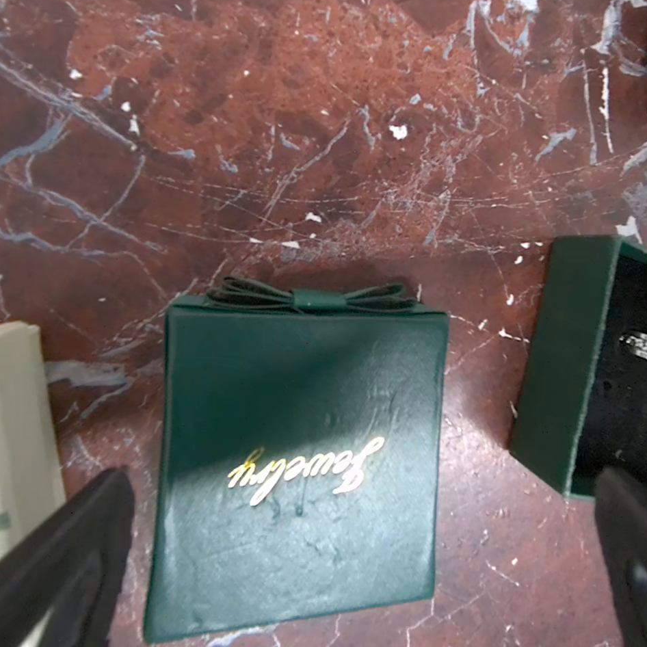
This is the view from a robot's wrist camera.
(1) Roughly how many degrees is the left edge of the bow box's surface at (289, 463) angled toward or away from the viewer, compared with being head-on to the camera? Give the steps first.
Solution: Normal (right, down, forward): (0.19, 0.17, -0.97)
Result: toward the viewer by 8°
